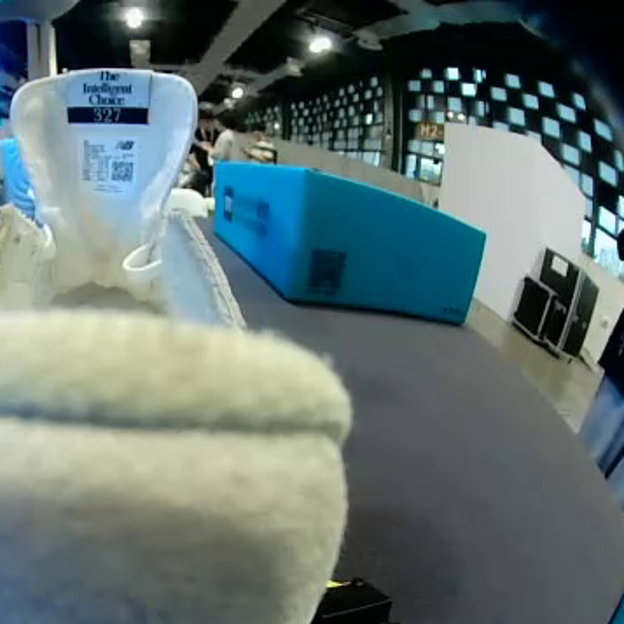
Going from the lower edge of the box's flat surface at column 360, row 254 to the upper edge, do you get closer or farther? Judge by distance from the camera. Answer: closer
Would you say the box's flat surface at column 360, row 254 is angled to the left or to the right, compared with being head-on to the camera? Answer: to the right
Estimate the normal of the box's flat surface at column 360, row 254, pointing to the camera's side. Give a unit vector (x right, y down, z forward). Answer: x=0.42, y=0.41, z=-0.81
